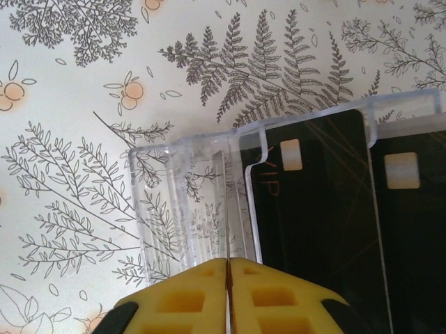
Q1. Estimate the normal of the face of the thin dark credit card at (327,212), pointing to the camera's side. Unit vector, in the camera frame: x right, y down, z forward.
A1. [-0.73, 0.05, -0.69]

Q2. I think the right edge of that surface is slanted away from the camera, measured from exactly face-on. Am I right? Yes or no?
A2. No

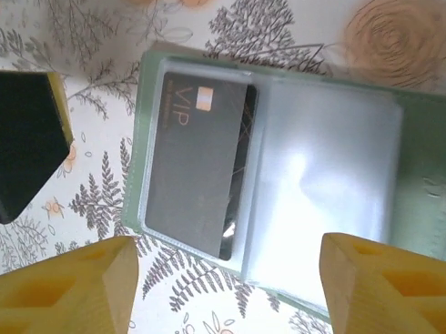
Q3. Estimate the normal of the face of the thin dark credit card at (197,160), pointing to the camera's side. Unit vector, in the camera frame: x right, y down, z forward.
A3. [-0.48, 0.16, -0.86]

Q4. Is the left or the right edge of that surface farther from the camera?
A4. The left edge

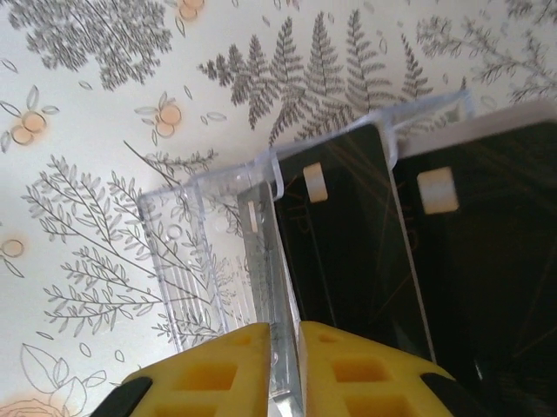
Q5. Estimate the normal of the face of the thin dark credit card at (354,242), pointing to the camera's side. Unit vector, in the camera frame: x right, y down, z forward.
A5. [-0.73, 0.15, -0.67]

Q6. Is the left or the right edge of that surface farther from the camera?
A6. The left edge

